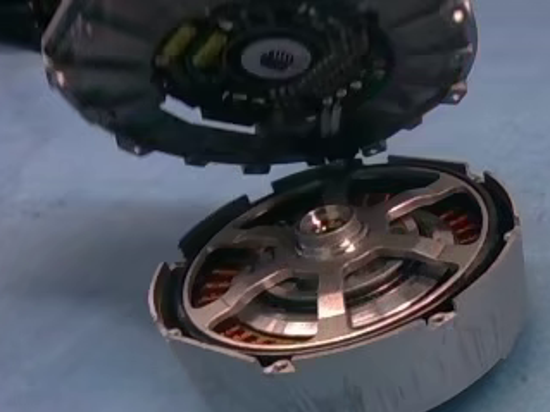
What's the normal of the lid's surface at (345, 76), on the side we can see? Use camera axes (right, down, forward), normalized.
x=-0.07, y=0.87, z=-0.49

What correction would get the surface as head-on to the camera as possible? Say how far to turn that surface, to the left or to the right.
Turn it 4° to the right

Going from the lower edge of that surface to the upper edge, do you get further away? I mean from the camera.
No

